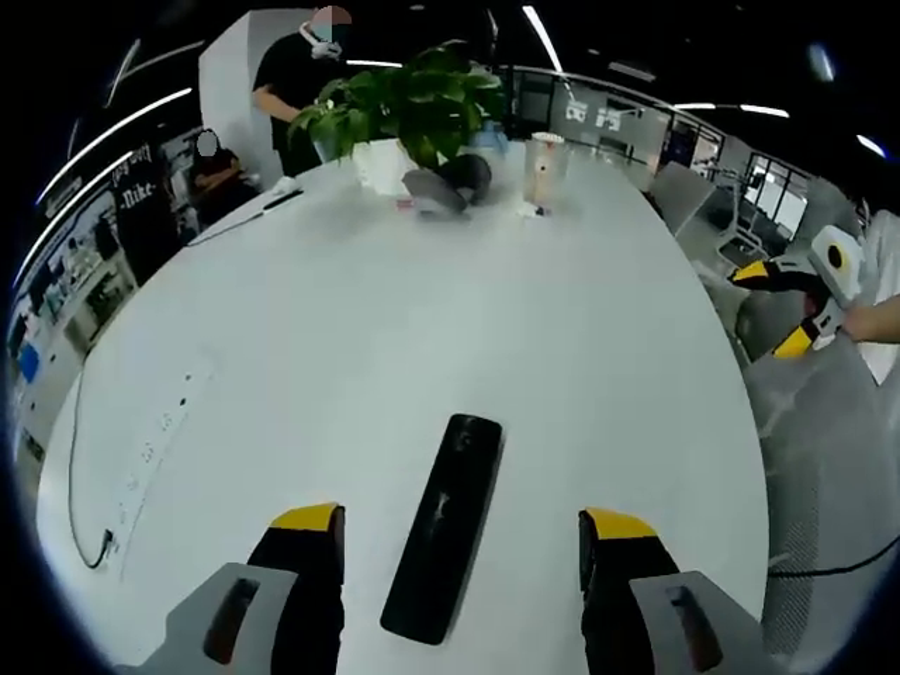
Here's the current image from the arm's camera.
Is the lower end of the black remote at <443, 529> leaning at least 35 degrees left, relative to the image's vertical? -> nope
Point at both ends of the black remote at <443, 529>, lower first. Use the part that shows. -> <408, 638> and <477, 416>
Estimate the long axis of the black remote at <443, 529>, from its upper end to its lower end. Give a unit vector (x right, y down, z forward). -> x=-0.29, y=0.70, z=-0.66
